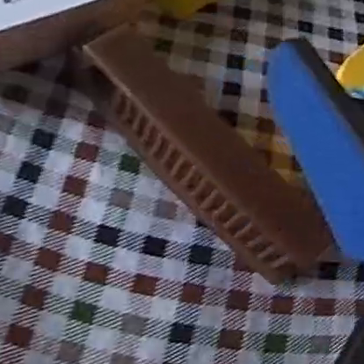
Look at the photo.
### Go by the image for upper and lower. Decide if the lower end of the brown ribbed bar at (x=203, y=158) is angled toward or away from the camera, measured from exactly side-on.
toward

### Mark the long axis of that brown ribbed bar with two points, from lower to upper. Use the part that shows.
(x=316, y=270) and (x=92, y=39)

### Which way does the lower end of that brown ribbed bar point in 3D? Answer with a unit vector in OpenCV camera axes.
x=0.66, y=0.74, z=-0.13

